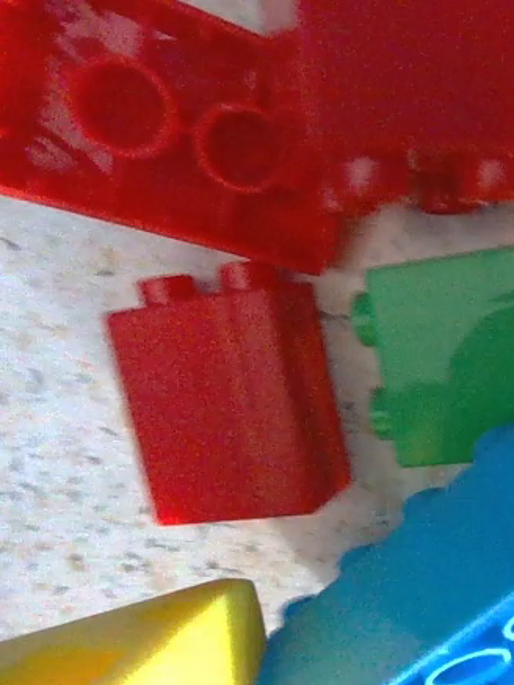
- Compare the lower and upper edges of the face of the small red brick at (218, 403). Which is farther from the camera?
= the lower edge
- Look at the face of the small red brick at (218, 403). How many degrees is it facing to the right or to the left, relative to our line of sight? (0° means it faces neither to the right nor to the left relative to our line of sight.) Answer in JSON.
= {"direction": "left", "degrees": 37}
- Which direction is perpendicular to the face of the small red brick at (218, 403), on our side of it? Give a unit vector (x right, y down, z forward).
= x=-0.54, y=0.14, z=-0.83
